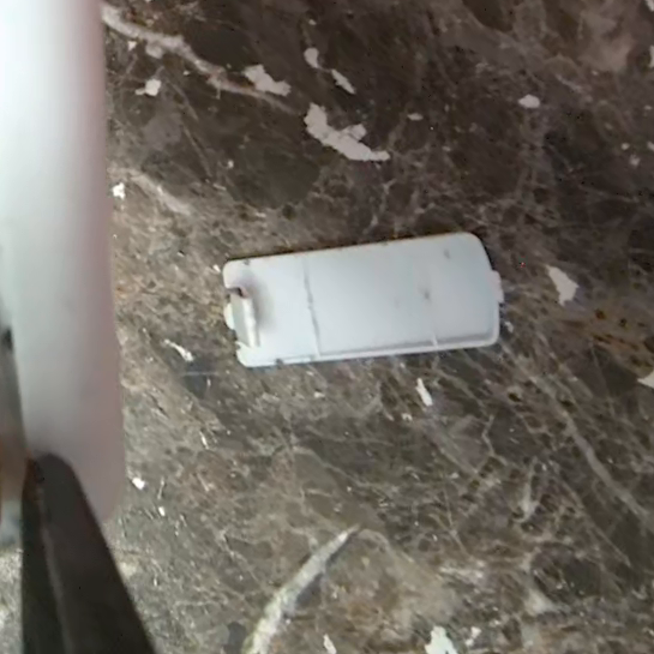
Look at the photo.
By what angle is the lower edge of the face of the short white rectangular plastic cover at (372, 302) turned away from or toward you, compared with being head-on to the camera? Away by 15 degrees.
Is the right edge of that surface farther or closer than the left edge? Farther.
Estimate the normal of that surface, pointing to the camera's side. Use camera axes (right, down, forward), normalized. x=0.20, y=0.28, z=-0.94
